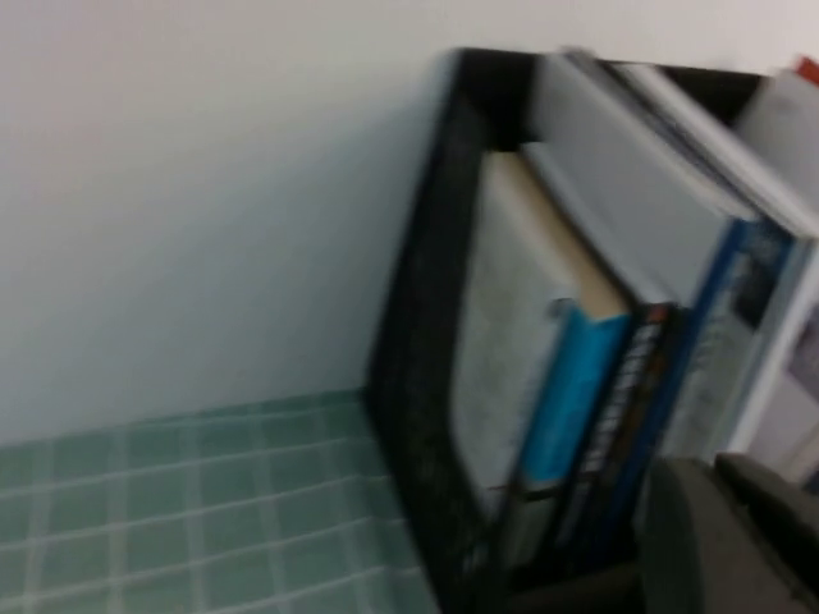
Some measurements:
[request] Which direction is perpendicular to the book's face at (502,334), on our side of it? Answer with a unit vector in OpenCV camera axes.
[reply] [-0.95, -0.01, -0.32]
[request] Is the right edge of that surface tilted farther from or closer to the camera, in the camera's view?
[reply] Closer
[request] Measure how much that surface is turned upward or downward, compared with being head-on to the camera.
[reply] 0°
